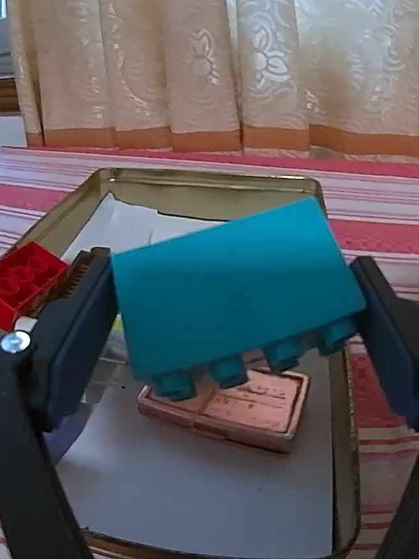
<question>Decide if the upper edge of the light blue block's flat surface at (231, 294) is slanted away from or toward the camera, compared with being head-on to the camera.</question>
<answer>away from the camera</answer>
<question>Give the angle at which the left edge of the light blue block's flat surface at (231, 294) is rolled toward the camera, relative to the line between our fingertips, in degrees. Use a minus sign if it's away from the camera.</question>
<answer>-4</answer>
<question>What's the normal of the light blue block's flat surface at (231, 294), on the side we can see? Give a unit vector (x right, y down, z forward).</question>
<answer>[-0.10, -0.35, -0.93]</answer>
